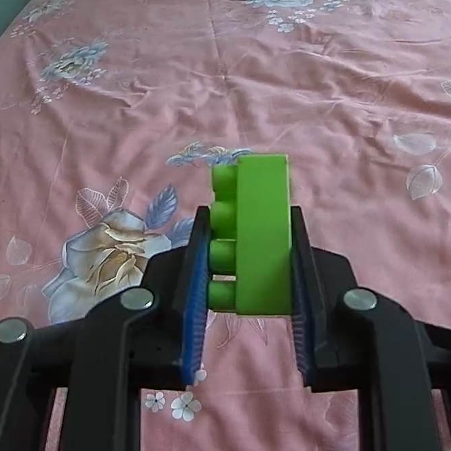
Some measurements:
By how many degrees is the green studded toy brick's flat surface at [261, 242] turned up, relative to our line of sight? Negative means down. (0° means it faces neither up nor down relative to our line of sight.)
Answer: 11
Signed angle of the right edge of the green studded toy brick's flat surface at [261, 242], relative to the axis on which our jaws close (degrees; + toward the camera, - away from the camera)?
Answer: -2
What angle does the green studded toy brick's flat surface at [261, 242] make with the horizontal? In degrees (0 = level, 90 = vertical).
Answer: 29°
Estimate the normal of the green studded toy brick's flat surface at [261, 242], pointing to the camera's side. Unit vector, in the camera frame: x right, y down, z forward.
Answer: x=-0.01, y=-0.22, z=-0.97
